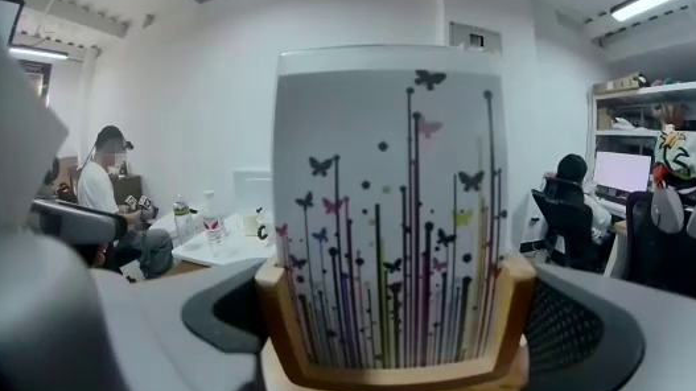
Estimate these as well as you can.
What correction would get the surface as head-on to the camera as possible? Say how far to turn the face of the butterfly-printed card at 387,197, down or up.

turn it 7 degrees up

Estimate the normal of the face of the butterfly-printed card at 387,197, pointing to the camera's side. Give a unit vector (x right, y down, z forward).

[-0.18, 0.10, -0.98]

